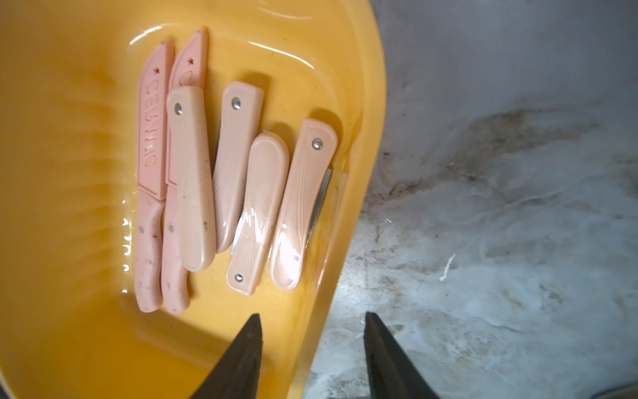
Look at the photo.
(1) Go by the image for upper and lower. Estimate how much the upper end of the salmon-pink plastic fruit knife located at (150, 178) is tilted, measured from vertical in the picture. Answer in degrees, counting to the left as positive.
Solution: -2
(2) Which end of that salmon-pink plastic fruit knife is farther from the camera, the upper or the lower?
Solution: the lower end
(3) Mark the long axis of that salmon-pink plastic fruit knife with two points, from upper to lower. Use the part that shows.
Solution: (154, 37) and (146, 312)
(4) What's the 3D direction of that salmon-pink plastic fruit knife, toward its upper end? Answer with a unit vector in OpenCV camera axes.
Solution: [0.20, -0.95, -0.23]
